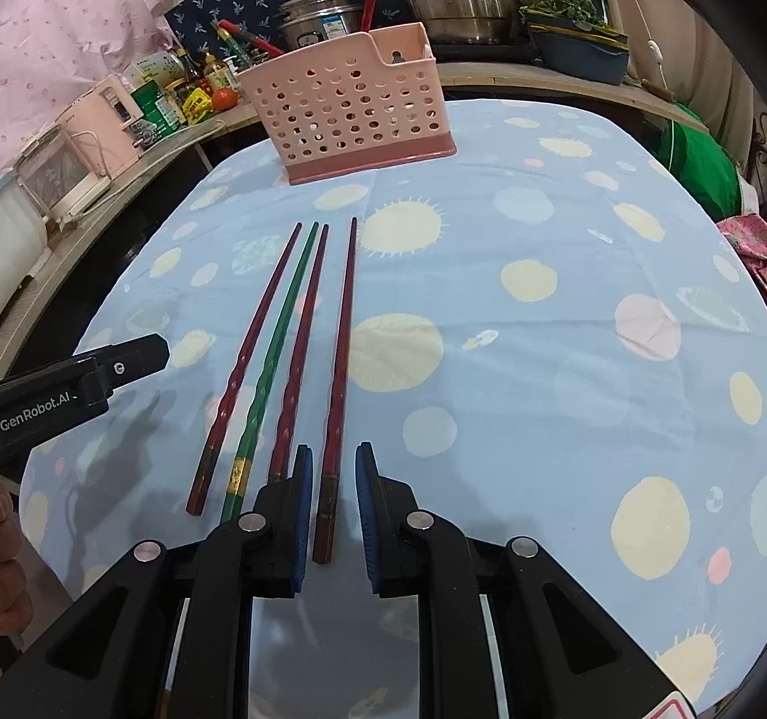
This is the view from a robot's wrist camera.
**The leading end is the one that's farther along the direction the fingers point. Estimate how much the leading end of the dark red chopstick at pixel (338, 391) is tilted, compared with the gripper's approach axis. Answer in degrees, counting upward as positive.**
43

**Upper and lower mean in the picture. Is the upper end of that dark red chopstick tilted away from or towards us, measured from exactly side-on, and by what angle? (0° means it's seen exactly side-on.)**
38° away from us

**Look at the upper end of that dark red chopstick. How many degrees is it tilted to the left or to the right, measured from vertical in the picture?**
6° to the right

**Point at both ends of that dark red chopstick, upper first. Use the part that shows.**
(354, 218) and (321, 563)

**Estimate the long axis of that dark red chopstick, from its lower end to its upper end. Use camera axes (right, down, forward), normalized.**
x=0.01, y=-0.82, z=0.57

